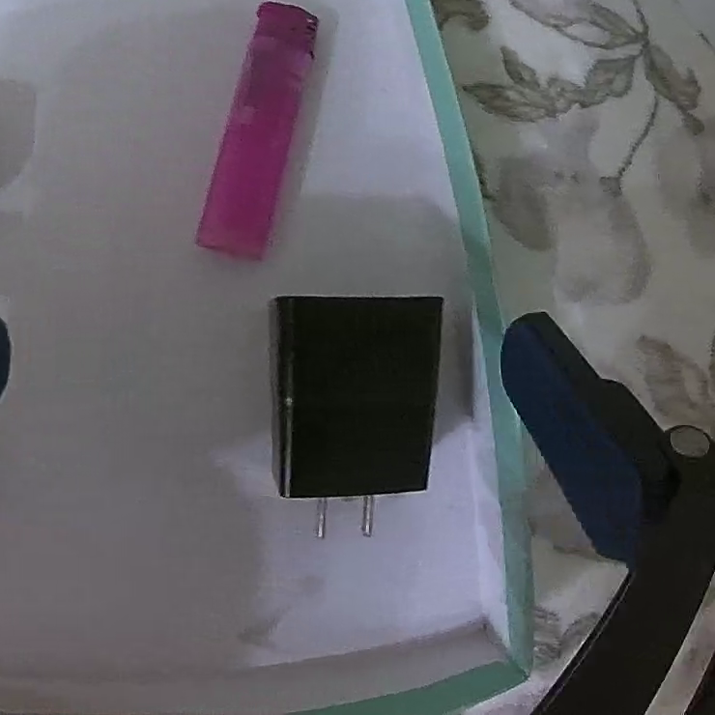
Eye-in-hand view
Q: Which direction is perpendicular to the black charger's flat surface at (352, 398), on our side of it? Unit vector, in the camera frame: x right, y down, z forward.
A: [0.23, 0.11, -0.97]
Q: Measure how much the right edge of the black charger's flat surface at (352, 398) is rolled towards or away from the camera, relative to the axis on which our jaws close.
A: away by 3 degrees
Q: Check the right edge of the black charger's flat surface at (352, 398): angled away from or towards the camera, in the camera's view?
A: away
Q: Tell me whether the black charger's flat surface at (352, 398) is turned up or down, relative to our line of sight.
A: down
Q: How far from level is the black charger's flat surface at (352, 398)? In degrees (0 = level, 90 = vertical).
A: 6 degrees
